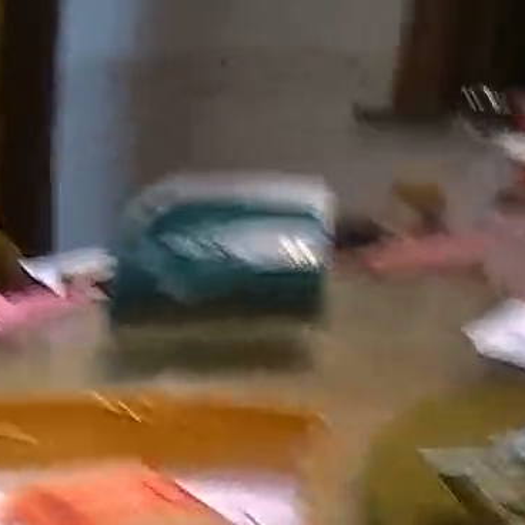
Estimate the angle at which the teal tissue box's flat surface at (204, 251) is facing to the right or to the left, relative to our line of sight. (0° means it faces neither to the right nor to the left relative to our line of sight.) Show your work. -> Normal (right, down, forward): (0.14, -0.21, -0.97)
Result: 5 degrees to the right
